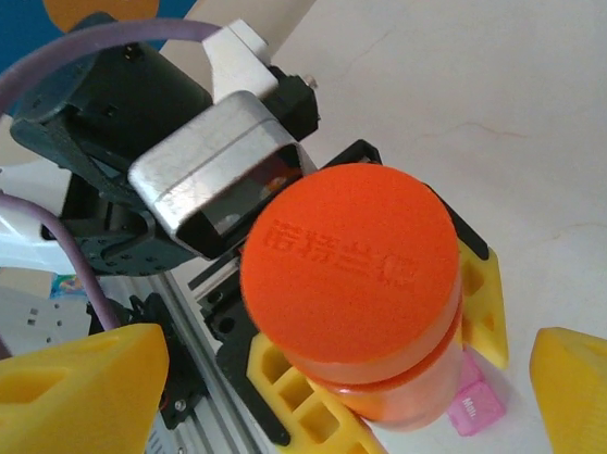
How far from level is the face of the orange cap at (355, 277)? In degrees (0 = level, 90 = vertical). 25 deg
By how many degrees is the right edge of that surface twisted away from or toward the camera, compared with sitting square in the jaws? 7 deg toward
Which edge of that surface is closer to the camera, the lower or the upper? lower
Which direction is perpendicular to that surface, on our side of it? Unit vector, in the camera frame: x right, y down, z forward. [-0.21, -0.46, -0.86]
